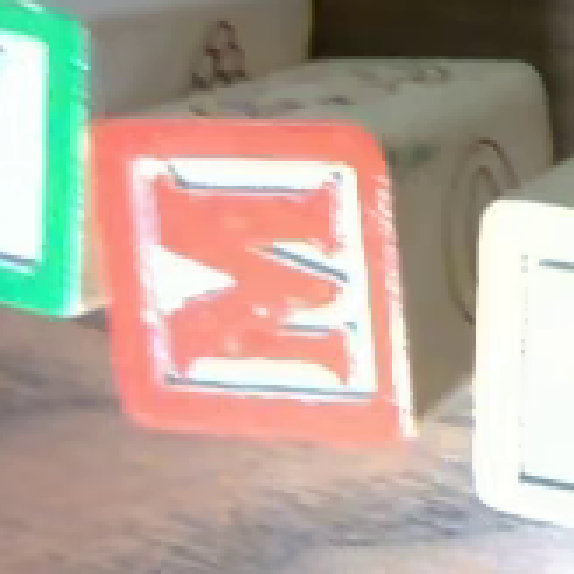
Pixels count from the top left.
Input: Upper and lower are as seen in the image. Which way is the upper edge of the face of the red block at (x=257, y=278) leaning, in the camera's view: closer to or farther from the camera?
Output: Closer to the camera
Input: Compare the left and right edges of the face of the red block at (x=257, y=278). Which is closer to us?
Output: The right edge
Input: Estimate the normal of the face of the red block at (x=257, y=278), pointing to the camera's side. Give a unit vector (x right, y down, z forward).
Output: [-0.58, 0.33, -0.75]
